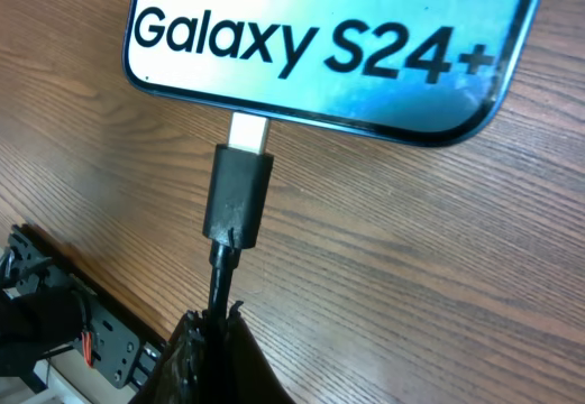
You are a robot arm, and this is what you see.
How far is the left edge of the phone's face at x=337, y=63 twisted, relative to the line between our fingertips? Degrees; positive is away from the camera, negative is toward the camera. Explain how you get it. Normal (right, down, forward): (-0.27, 0.08, -0.96)
Line between the fingertips: (0.98, 0.01, 0.18)
Result: 26
